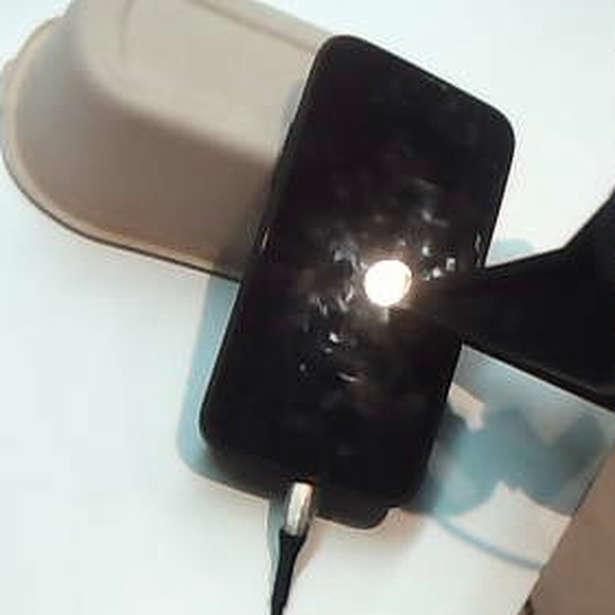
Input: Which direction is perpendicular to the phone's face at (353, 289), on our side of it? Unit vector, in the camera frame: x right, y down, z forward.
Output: [0.24, -0.24, -0.94]
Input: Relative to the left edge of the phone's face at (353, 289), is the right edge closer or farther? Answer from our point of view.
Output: Farther.
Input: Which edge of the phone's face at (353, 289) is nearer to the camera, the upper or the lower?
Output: Lower.
